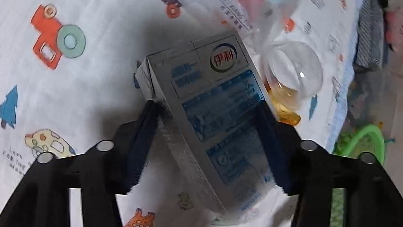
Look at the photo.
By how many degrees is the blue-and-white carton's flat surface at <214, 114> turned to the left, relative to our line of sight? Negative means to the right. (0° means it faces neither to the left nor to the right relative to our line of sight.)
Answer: -27
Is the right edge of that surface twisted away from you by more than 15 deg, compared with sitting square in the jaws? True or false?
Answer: True
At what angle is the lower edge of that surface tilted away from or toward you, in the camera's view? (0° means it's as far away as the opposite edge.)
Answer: Toward me by 2 deg
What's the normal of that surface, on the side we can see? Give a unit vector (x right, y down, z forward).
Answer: (0.40, -0.03, -0.92)
